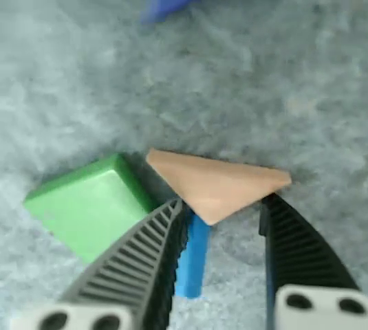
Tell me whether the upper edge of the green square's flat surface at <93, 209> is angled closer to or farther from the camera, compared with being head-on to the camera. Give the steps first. Normal (right, down, forward): [-0.01, 0.60, -0.80]
Result: closer
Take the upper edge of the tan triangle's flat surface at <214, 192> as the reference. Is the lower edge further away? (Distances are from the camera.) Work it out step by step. Normal (right, down, forward): [-0.02, 0.51, -0.86]
Result: yes
